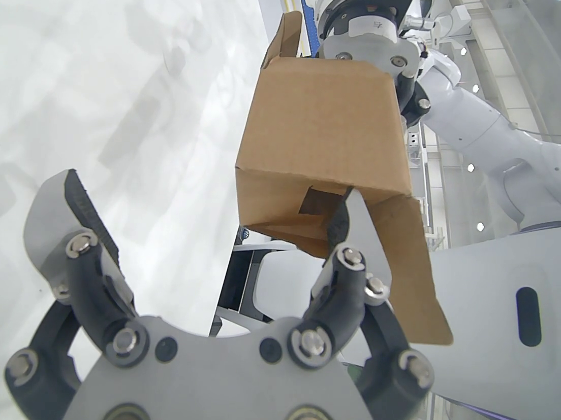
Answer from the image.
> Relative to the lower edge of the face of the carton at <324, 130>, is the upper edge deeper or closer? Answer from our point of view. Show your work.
Normal (right, down, forward): [0.06, -0.40, -0.91]
Result: deeper
